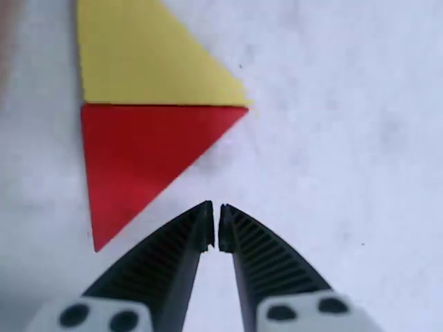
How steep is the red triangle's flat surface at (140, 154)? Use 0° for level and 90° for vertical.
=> 2 degrees
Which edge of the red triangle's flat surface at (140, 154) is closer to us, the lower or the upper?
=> The upper edge
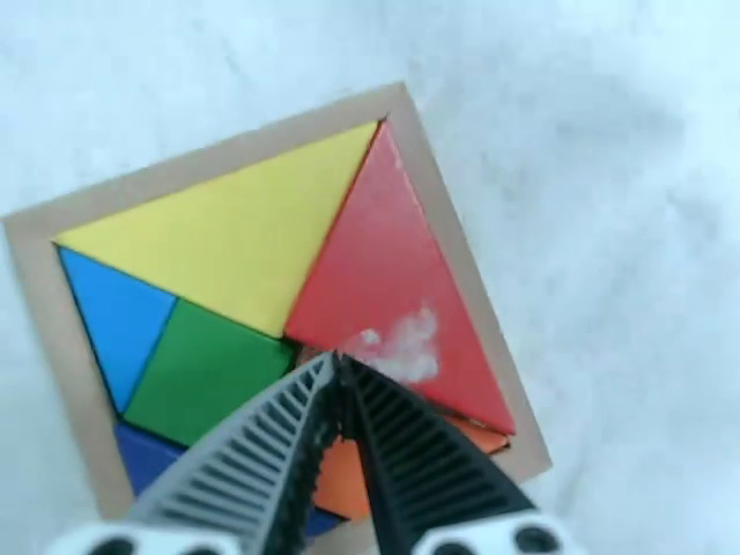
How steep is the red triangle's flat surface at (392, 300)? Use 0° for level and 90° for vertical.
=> 1 degree
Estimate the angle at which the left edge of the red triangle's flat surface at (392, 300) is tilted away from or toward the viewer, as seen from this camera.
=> 6 degrees toward the viewer
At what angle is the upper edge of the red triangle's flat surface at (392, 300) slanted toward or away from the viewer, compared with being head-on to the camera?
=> 2 degrees away from the viewer
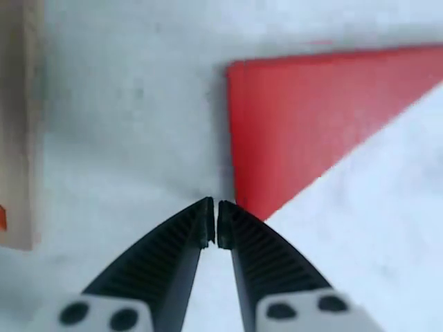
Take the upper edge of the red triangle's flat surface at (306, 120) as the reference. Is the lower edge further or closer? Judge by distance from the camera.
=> Further
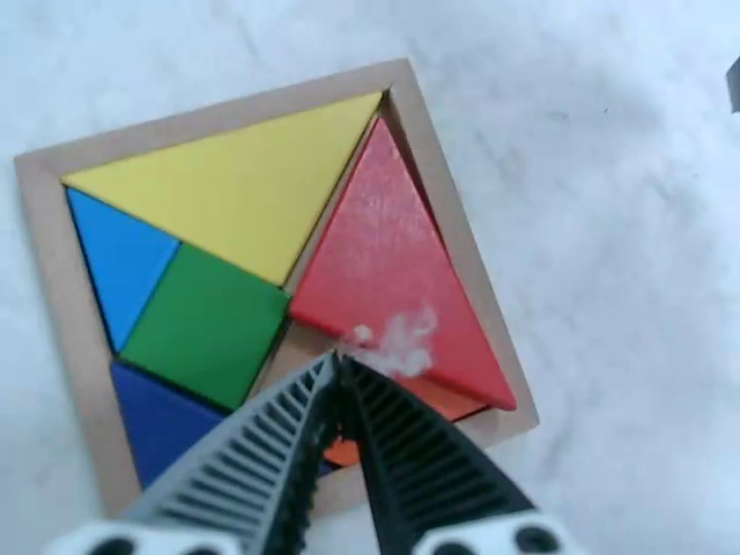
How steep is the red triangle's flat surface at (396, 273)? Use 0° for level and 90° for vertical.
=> 6 degrees
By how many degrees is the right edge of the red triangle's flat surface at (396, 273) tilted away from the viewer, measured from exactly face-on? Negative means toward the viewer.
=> 12
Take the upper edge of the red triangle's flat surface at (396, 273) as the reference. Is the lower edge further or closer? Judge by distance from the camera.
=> Closer
